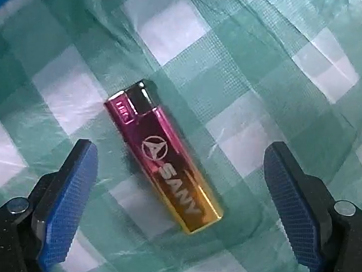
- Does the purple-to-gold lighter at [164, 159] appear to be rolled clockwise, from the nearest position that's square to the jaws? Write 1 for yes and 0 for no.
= 0
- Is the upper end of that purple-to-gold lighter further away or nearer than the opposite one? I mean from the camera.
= nearer
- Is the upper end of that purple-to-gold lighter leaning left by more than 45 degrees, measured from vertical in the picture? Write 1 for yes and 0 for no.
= 0
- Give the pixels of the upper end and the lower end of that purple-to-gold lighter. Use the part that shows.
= [123, 89] and [207, 227]
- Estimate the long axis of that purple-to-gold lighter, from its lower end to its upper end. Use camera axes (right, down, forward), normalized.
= x=-0.50, y=-0.85, z=-0.16
